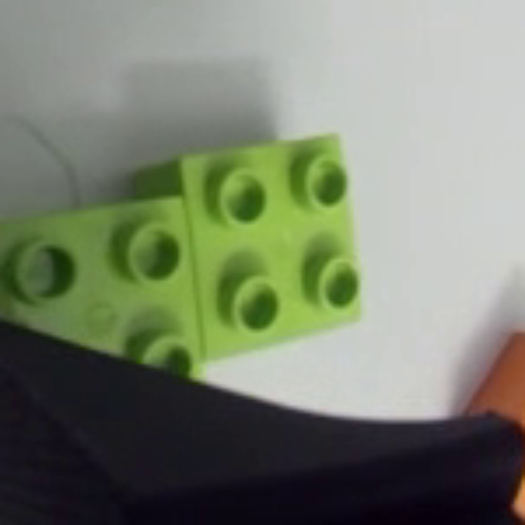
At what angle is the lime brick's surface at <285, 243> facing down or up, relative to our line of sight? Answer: 0°
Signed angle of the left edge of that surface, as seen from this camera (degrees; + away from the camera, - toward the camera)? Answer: -33
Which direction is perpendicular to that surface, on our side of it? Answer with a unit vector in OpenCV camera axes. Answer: [0.53, 0.02, -0.85]
